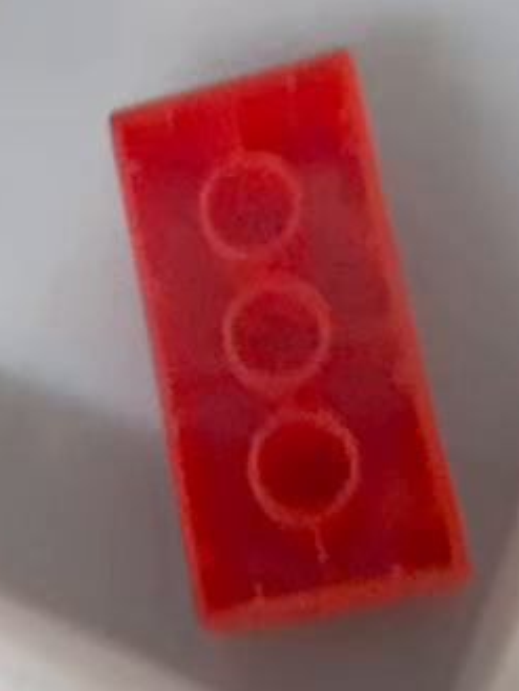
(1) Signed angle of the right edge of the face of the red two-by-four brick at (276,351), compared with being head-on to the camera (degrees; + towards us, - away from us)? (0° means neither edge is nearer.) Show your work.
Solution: Normal (right, down, forward): [-0.15, -0.23, -0.96]
Result: 8
